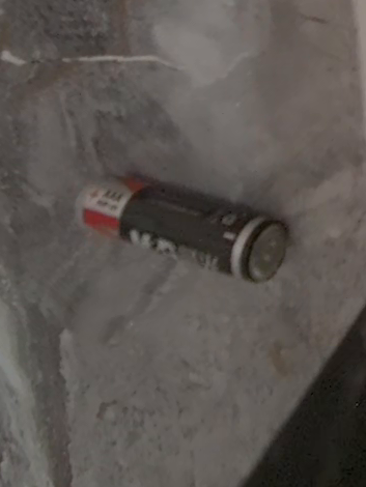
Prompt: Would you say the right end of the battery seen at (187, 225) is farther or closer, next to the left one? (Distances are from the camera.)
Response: Closer.

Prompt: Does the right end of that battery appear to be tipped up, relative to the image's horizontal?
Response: No.

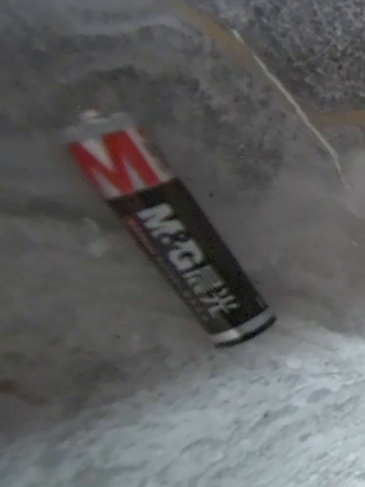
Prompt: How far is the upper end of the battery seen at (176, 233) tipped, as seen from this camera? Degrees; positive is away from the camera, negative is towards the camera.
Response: -6

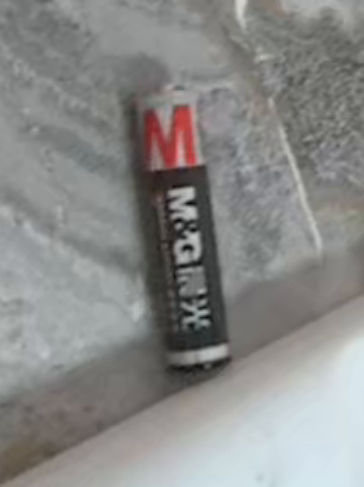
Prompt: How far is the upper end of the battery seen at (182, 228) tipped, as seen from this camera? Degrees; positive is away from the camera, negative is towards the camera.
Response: 2

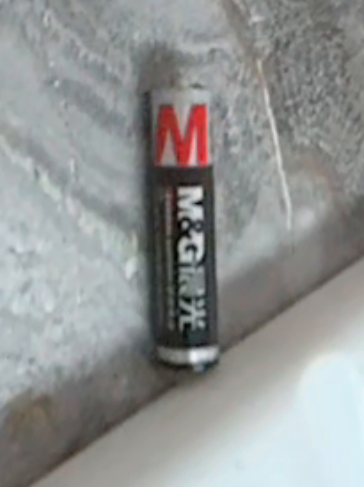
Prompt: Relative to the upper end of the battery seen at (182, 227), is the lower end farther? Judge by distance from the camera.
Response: Yes.

